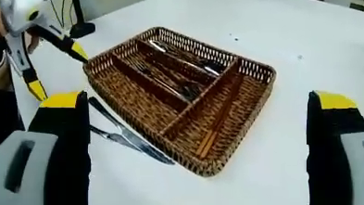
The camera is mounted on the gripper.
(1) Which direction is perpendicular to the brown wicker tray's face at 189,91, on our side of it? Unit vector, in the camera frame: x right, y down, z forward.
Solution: x=-0.05, y=-0.64, z=-0.77
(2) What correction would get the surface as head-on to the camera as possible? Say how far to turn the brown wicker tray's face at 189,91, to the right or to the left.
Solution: turn it right by 2°
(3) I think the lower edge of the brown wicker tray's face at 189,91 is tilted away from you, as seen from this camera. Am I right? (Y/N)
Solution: N
